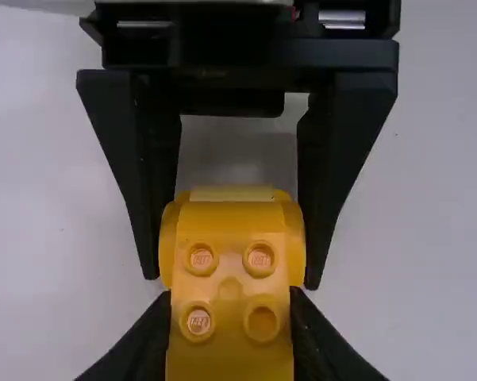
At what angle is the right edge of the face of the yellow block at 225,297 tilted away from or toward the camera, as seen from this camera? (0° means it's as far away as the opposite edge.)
0°

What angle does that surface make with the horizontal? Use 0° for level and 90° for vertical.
2°

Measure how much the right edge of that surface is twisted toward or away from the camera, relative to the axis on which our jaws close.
1° away from the camera

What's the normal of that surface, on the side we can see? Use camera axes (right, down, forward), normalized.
(0.03, -0.43, -0.90)

